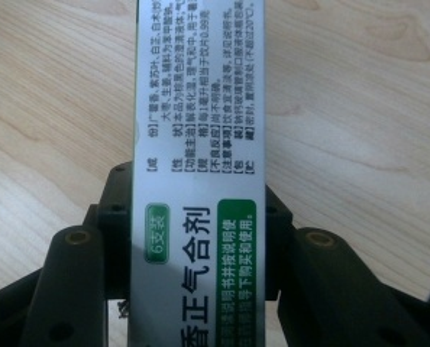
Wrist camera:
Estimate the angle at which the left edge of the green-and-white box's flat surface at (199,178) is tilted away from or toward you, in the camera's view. Toward by 7°
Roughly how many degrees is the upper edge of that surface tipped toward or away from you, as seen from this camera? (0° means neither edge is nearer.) Away by 3°
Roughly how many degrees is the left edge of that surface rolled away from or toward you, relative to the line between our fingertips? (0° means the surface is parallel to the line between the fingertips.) Away by 3°
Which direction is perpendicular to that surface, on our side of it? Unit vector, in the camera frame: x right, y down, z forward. (0.16, -0.08, -0.98)
